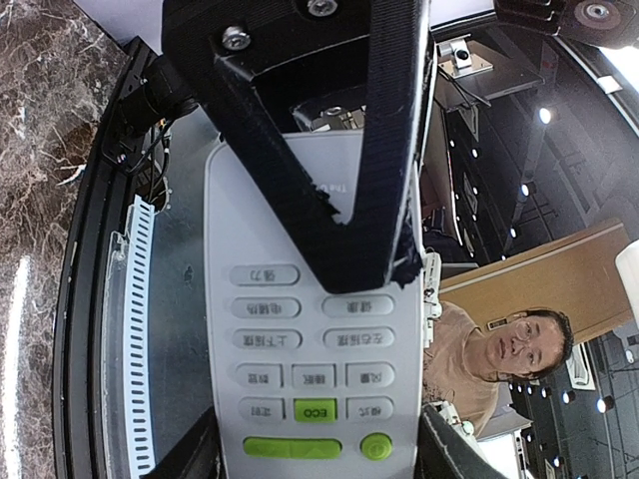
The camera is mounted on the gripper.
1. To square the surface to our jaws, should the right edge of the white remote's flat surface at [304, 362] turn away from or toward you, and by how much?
Turn it toward me by 1 deg
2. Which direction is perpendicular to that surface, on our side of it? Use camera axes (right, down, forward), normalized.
x=0.02, y=-0.04, z=-1.00
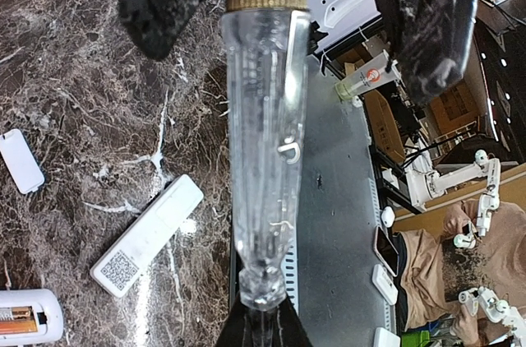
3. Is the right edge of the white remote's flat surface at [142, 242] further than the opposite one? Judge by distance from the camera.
Yes
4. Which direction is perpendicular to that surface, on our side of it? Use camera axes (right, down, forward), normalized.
x=0.69, y=-0.32, z=-0.65
